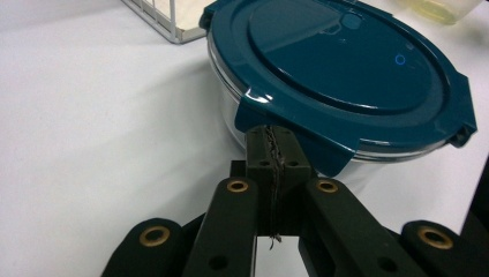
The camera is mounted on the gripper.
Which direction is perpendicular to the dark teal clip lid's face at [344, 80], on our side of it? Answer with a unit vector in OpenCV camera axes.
x=0.15, y=-0.56, z=-0.82
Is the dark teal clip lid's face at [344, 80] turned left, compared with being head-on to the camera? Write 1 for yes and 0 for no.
0
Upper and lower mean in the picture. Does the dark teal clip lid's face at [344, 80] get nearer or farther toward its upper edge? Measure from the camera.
farther
